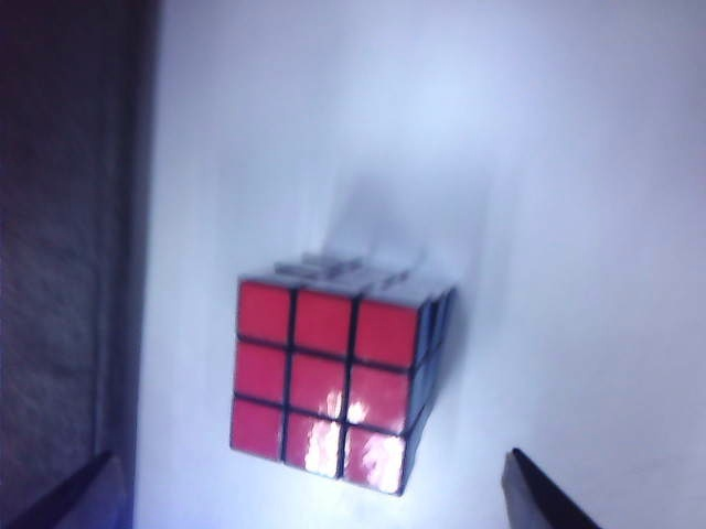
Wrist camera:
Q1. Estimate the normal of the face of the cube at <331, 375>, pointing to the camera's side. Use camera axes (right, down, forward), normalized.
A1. x=-0.32, y=0.11, z=-0.94

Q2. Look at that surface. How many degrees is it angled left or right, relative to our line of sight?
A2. 22 deg left.

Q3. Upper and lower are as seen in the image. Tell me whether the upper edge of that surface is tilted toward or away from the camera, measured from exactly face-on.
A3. Toward.

